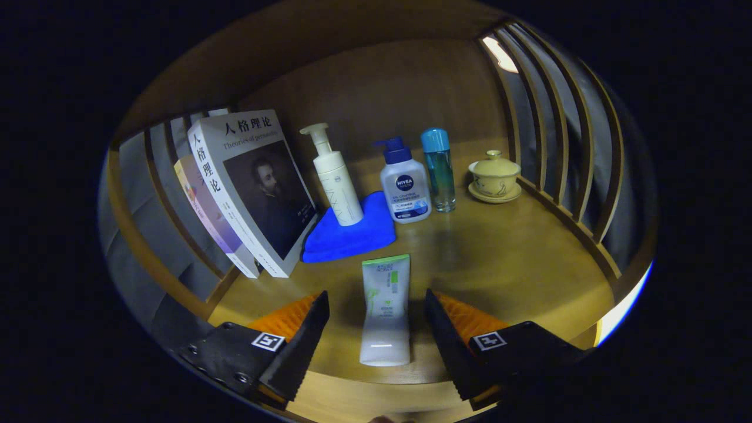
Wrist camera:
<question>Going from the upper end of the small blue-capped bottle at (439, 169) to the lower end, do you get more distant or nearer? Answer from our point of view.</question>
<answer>More distant.</answer>
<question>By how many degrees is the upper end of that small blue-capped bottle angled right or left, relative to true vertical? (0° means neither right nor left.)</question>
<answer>1° right.</answer>
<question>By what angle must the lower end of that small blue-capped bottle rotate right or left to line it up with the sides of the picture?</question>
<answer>Turn it 9° left.</answer>
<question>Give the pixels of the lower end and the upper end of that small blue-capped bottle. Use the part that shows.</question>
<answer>(445, 212) and (431, 127)</answer>
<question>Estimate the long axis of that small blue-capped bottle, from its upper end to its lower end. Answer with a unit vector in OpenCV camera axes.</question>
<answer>(0.27, 0.81, 0.52)</answer>
